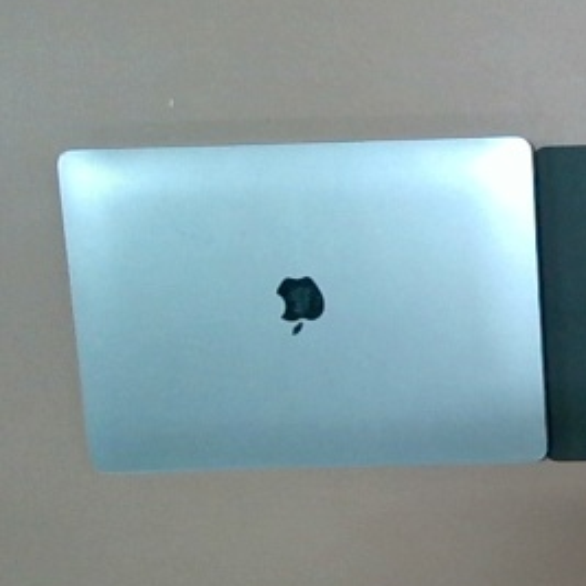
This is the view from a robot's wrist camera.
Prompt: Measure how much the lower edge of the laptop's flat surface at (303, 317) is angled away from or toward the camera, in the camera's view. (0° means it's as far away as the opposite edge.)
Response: Away by 10 degrees

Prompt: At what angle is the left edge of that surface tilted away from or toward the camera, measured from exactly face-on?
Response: Away by 25 degrees

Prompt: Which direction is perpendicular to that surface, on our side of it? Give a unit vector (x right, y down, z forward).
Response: x=-0.43, y=0.13, z=-0.89

